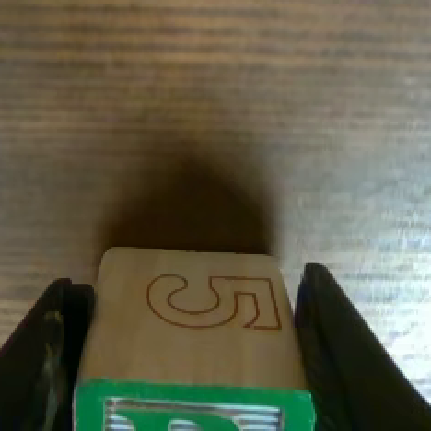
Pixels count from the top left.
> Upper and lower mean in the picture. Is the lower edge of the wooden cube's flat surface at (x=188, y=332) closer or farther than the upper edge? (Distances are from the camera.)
Closer.
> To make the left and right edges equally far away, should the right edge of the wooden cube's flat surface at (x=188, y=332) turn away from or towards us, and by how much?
Turn it towards us by 6 deg.
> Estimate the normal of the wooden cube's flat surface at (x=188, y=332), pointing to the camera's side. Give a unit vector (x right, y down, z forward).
(0.08, -0.86, -0.50)
